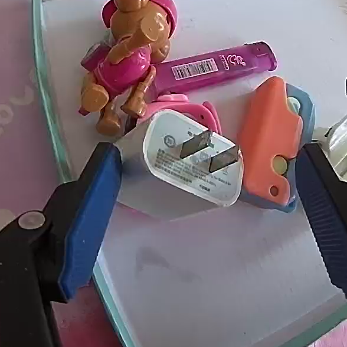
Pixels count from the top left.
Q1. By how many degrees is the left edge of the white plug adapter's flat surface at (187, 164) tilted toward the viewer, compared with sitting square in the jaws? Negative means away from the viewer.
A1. 23

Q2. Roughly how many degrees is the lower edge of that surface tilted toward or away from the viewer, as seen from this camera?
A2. toward by 17°

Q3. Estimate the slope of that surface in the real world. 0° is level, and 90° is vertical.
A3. 7°

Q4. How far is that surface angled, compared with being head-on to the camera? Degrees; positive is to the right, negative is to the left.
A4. 23

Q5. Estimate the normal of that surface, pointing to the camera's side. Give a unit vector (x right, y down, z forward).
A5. [0.34, -0.25, -0.91]

